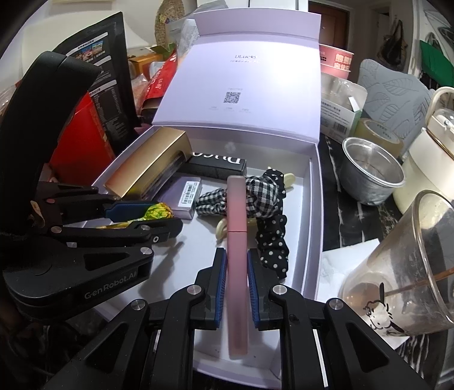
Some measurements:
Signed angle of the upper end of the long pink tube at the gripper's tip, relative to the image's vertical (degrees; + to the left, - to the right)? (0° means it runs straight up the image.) 0
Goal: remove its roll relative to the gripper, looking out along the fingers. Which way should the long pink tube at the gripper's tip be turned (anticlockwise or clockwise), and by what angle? 0 deg
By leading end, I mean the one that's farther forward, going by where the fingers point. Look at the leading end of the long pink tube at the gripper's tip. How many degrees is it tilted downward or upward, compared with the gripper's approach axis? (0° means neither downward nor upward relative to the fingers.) Upward by 54 deg
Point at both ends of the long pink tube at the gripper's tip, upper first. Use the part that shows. column 237, row 176 and column 237, row 356
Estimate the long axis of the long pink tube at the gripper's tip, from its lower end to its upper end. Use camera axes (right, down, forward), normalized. x=0.02, y=-0.91, z=0.41
